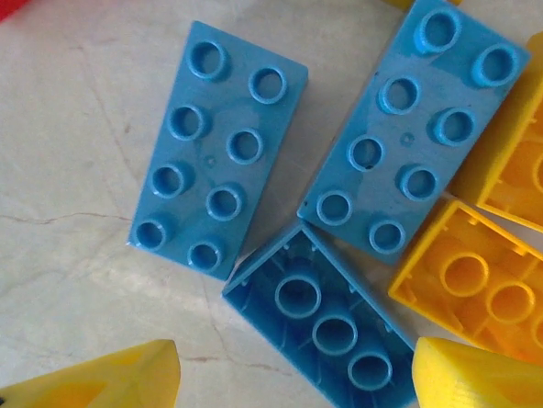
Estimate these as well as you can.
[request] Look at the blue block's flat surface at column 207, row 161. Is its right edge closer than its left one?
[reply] yes
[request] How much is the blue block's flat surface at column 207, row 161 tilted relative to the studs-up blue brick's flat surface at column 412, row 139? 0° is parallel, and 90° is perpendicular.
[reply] 3°
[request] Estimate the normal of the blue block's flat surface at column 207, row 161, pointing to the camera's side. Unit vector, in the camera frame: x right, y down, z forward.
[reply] x=-0.09, y=0.18, z=-0.98
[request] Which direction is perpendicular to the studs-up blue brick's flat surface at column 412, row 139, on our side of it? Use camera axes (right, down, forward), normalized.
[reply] x=-0.14, y=0.19, z=-0.97
